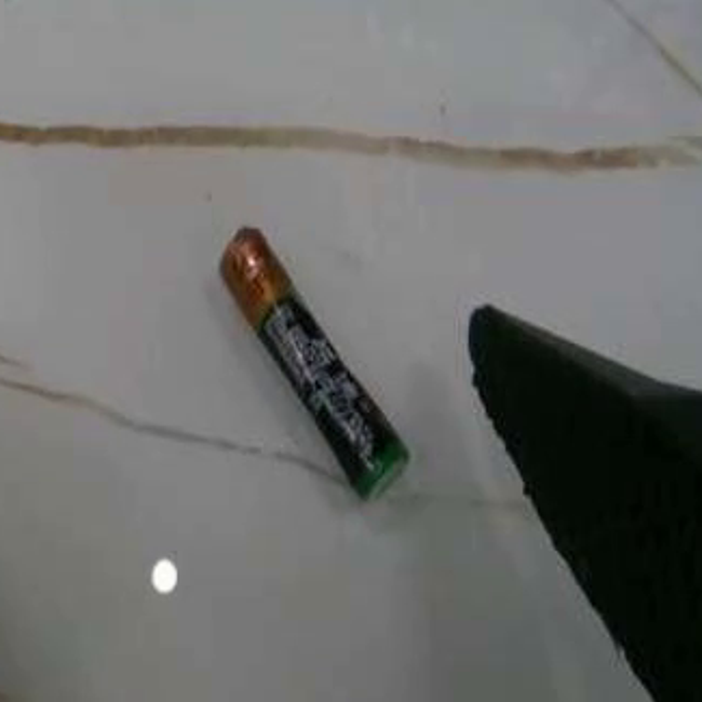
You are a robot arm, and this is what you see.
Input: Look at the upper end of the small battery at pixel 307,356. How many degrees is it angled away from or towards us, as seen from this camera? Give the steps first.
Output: Ends: upper 229,240; lower 391,481
Axis, lower to upper (right, down, forward): (-0.63, -0.71, 0.31)
Result: away from us by 20°
